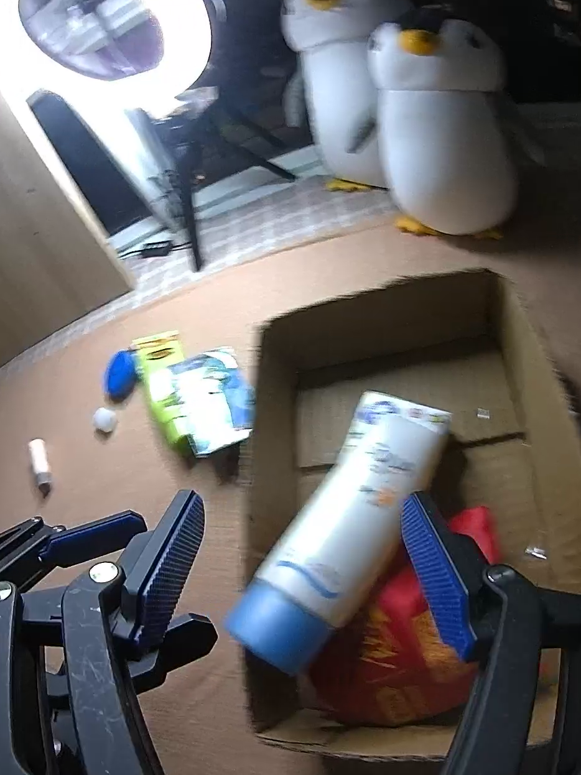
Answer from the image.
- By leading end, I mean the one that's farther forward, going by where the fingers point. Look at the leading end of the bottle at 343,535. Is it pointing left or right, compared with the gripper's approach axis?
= right
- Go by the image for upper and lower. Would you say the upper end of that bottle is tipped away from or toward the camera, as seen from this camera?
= away
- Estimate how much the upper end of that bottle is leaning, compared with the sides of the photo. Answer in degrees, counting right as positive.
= 33
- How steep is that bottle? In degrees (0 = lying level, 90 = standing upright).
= 15°
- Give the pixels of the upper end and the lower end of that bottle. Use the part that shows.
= 419,405 and 259,656
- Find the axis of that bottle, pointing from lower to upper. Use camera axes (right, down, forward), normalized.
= [0.56, -0.67, 0.48]
